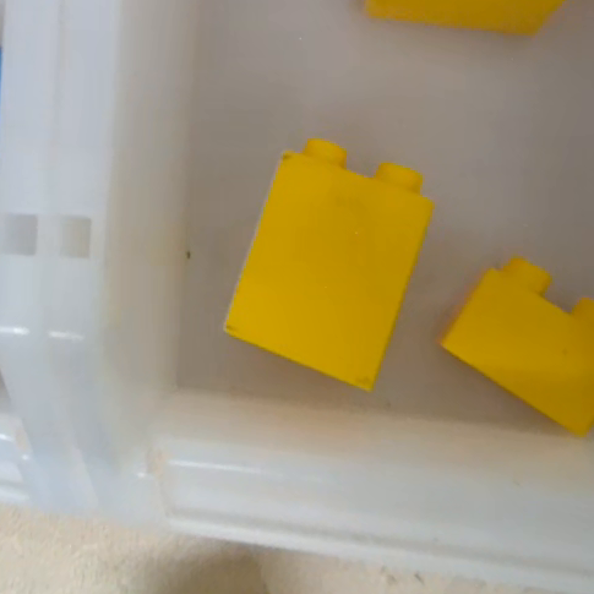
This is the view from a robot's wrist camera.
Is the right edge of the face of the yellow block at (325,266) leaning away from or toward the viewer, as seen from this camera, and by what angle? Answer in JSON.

{"direction": "none", "degrees": 0}

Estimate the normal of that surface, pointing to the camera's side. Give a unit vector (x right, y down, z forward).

[-0.03, 0.03, -1.00]

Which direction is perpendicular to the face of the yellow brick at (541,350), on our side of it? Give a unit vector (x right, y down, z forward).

[-0.04, 0.00, -1.00]

